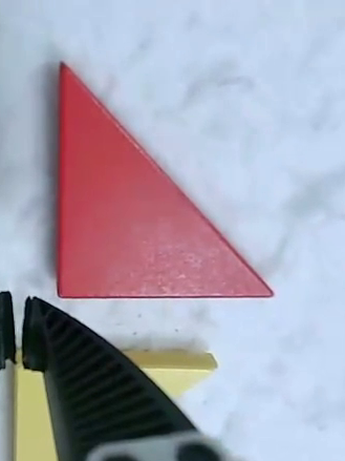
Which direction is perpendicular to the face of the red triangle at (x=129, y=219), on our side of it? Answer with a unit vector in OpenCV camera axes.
[0.25, 0.34, -0.91]

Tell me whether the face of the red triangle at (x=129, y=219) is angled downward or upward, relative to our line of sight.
down

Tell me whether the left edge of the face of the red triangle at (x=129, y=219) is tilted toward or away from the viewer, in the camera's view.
toward

